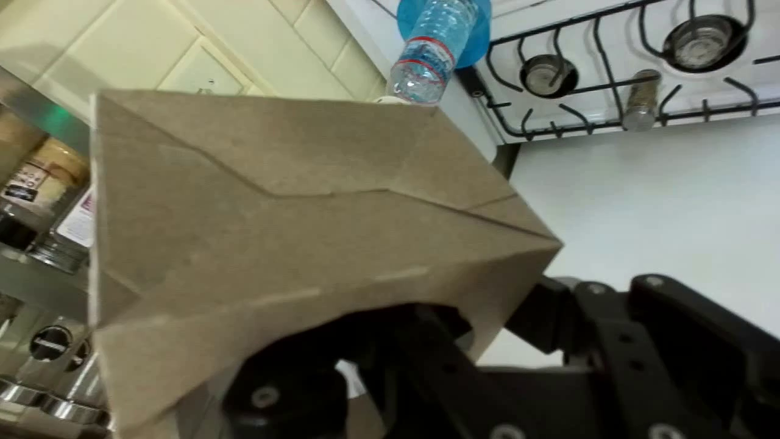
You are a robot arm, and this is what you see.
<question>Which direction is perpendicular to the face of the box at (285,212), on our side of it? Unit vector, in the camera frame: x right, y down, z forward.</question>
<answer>x=0.22, y=-0.72, z=-0.65</answer>
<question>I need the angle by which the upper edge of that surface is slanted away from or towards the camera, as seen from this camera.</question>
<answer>47° away from the camera</answer>
